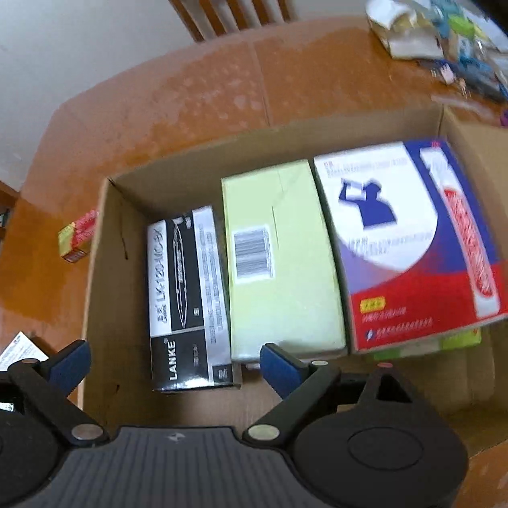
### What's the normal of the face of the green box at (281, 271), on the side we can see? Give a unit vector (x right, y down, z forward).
[-0.22, -0.39, -0.90]

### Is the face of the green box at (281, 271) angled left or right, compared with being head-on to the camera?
Left.

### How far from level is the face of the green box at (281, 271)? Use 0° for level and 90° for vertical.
1°.

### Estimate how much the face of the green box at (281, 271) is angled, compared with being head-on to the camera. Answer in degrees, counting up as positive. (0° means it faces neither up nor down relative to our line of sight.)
20

